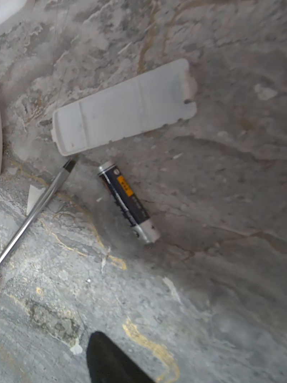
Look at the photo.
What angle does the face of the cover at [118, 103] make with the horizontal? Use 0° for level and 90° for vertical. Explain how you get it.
Normal (right, down, forward): x=0.05, y=0.12, z=-0.99
Up: x=0.02, y=0.10, z=-0.99
Result: 2°

